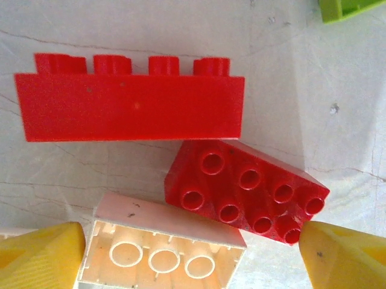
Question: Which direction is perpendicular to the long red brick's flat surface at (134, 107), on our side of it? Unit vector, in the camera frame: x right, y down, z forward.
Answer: x=0.16, y=0.29, z=-0.94

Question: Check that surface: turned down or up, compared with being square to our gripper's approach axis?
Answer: Up.

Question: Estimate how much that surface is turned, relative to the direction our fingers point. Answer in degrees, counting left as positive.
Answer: -8

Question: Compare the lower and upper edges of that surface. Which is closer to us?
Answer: Upper.

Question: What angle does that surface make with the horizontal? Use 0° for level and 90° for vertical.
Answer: 2 deg.

